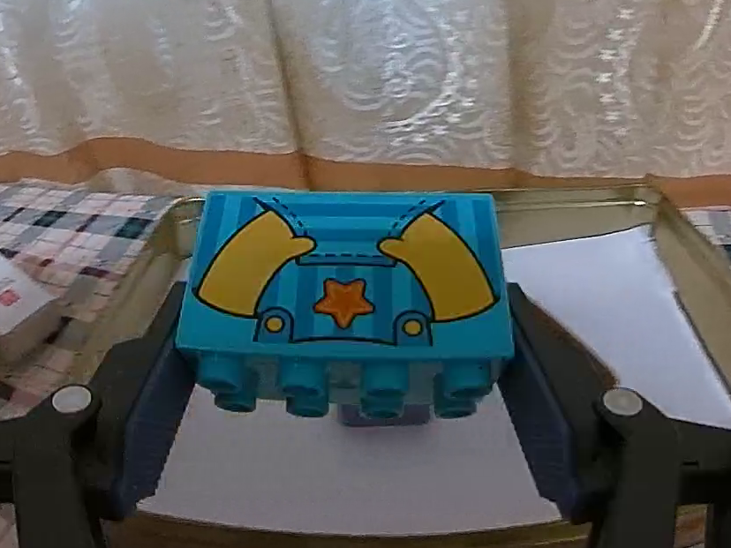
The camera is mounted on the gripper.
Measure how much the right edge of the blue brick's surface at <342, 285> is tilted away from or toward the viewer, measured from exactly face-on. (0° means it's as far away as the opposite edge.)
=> 2 degrees toward.
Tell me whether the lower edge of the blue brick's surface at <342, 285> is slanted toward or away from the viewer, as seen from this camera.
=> Toward.
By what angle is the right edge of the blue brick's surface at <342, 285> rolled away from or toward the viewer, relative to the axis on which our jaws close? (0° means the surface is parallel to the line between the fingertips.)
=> 2 degrees toward.
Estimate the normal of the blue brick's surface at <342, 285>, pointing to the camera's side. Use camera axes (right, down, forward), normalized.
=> (0.00, -0.49, -0.87)
